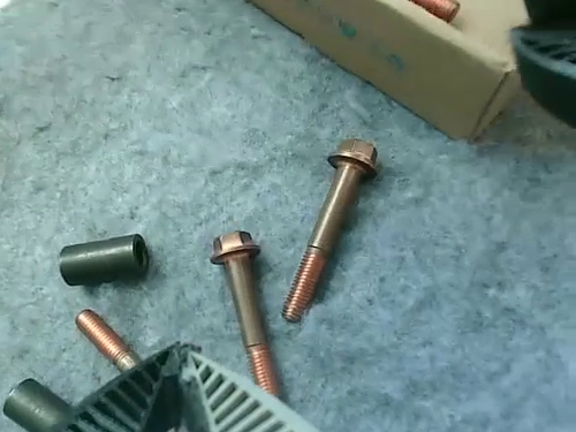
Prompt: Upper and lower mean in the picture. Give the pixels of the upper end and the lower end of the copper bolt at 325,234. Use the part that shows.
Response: 363,141 and 289,321

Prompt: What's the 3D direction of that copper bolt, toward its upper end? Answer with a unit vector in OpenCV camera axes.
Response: x=0.36, y=-0.90, z=0.22

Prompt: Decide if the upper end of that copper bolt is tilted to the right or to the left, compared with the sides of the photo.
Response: Right.

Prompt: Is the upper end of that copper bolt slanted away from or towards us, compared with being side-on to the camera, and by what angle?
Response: 13 deg away.

